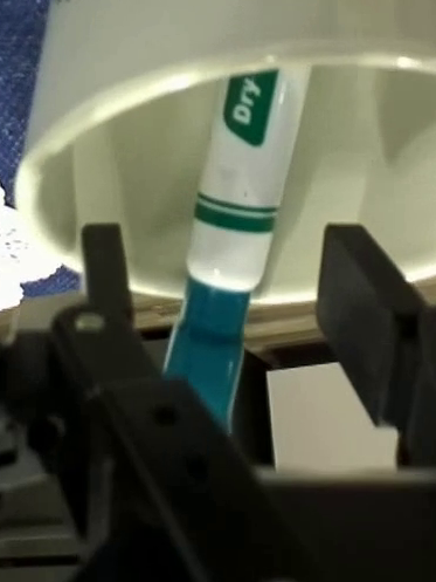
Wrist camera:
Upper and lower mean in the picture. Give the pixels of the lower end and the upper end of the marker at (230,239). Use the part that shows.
(190,418) and (269,61)
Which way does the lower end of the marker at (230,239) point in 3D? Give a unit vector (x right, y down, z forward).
x=-0.22, y=0.94, z=0.26
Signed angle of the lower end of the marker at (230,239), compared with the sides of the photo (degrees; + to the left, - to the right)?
12
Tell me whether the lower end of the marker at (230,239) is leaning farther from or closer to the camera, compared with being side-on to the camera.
Farther.
